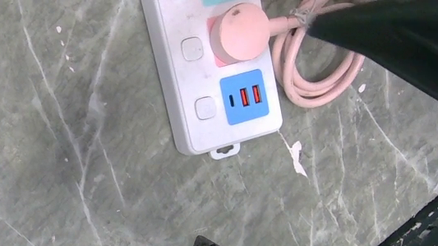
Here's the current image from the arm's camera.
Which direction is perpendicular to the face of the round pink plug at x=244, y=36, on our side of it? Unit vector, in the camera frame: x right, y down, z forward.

x=0.48, y=0.02, z=-0.88

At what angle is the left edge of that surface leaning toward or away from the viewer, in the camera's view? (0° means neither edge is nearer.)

Toward by 32°

